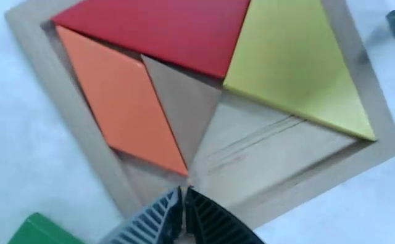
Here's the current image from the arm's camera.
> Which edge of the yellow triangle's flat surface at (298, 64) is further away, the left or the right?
The right edge
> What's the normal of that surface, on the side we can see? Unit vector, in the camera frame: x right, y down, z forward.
(0.08, 0.05, -1.00)
